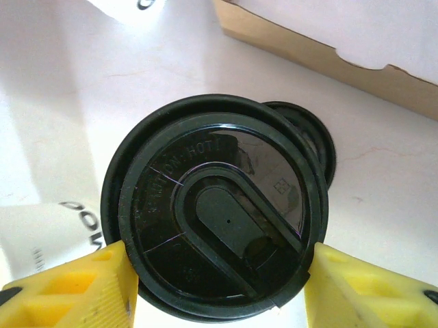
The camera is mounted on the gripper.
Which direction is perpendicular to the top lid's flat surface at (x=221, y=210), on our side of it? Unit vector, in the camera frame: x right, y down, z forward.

x=-0.02, y=0.02, z=-1.00

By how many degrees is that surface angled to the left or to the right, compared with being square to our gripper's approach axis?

to the left by 1°

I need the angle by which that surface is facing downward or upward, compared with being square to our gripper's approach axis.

upward by 26°

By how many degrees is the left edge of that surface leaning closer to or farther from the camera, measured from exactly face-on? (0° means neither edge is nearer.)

0°

